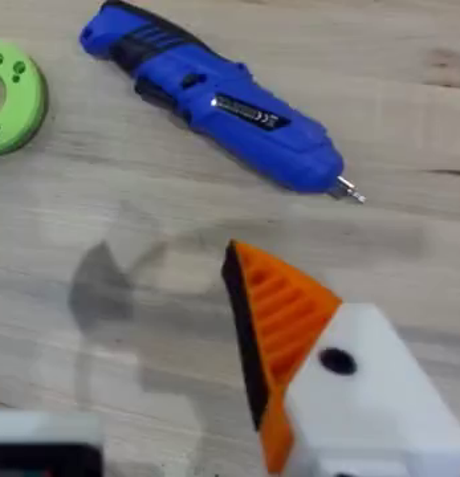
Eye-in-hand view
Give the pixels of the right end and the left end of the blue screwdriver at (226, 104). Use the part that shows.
(362, 203) and (95, 8)
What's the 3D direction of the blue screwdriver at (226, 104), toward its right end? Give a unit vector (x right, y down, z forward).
[0.77, 0.64, 0.02]
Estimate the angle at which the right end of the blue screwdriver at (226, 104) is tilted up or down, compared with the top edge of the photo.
Down by 36°
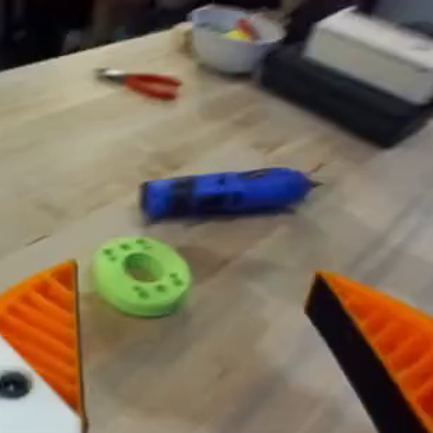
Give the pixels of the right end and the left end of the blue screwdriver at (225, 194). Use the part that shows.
(318, 185) and (140, 201)
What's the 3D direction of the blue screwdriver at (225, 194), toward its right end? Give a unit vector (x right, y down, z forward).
[0.89, -0.08, 0.45]
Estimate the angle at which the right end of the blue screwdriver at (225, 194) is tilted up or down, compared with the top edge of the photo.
Up by 5°
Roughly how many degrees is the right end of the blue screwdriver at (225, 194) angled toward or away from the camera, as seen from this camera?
Away from the camera by 29°
